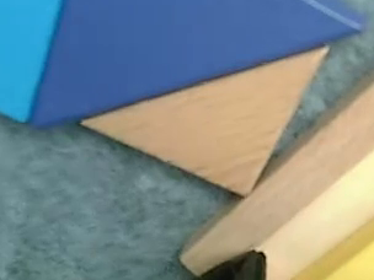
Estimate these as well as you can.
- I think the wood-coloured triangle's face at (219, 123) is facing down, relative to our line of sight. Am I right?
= Yes
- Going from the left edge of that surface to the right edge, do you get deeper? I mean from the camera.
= No
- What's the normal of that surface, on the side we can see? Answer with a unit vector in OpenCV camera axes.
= x=-0.21, y=0.42, z=-0.88
